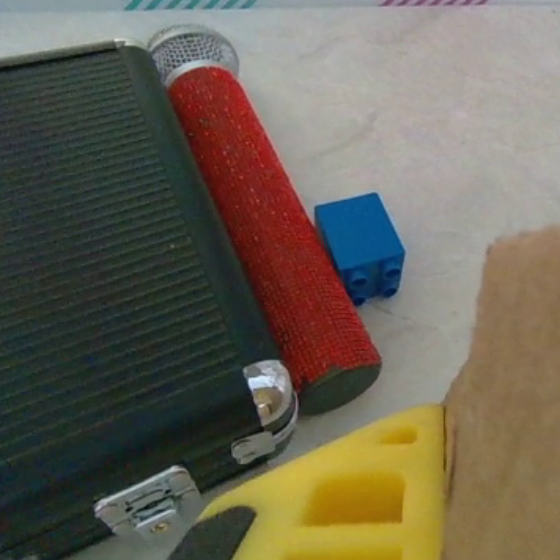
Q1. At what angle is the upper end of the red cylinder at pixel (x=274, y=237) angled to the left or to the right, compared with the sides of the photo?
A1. 26° to the left

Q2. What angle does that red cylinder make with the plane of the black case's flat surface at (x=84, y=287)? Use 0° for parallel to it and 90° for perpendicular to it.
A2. 1°

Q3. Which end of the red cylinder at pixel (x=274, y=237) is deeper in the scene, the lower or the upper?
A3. The upper end

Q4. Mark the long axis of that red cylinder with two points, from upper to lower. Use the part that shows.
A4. (x=192, y=69) and (x=353, y=397)

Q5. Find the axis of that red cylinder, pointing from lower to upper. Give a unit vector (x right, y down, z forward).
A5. x=-0.37, y=-0.78, z=0.50

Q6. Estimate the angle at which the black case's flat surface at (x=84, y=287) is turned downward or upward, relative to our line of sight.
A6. 34° upward

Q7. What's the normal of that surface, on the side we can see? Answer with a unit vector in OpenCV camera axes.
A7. x=-0.06, y=-0.54, z=-0.84

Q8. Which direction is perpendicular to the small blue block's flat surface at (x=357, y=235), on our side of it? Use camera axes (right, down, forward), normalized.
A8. x=-0.05, y=-0.54, z=-0.84

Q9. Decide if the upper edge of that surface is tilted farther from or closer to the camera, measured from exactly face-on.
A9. Farther from the camera

